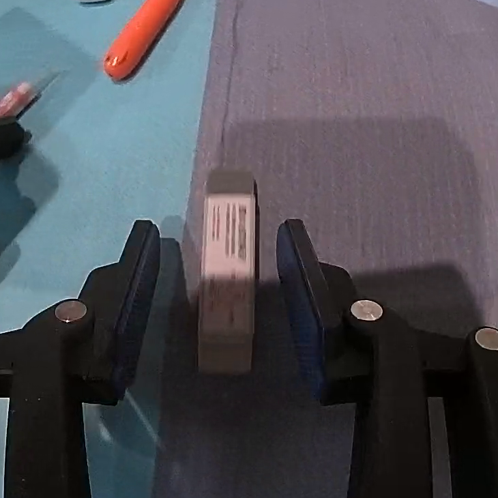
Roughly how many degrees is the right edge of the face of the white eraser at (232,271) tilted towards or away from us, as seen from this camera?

7° towards.

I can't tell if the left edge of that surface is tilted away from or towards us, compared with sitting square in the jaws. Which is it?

Away.

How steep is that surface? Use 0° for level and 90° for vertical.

3°.

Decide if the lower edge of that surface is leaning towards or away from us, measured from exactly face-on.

Towards.

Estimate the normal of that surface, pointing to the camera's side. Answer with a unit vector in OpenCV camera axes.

(-0.09, -0.19, -0.98)

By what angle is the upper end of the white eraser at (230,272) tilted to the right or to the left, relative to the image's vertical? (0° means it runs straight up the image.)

2° right.

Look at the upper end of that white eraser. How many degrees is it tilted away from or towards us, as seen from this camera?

7° away.

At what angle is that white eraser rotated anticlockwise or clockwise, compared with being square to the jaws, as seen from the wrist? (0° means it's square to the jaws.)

3° clockwise.

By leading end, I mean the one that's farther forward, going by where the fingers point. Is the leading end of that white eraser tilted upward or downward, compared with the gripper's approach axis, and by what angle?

48° up.

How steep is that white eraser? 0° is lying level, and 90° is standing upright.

4°.

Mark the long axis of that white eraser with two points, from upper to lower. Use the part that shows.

(233,171) and (226,373)

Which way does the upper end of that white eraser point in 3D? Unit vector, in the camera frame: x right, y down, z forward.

(0.02, -0.98, 0.17)

